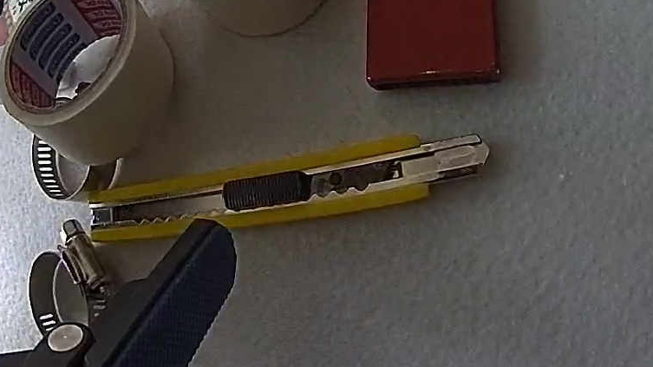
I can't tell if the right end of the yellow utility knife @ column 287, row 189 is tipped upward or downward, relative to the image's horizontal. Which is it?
Upward

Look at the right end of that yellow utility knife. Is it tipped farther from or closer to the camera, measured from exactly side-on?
Closer to the camera

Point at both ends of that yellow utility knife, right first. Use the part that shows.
column 489, row 153 and column 87, row 214

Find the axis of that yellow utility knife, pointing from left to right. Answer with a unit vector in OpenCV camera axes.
(0.93, -0.16, -0.34)

